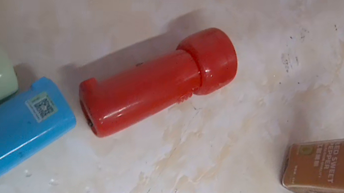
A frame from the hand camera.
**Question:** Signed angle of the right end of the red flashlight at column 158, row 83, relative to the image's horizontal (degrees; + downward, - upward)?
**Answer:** -23

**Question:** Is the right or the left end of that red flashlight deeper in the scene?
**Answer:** The right end.

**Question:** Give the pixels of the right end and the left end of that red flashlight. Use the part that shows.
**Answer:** column 235, row 51 and column 84, row 115

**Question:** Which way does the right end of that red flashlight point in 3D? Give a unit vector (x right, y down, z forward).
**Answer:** [0.84, -0.35, 0.41]

